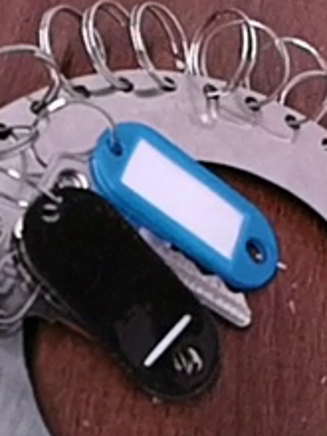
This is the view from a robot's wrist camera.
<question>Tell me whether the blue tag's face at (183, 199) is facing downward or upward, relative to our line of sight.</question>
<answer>upward</answer>
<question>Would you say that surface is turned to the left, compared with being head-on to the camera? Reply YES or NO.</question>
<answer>NO</answer>
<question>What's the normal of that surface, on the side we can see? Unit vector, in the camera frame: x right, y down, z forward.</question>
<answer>[0.46, -0.35, -0.82]</answer>
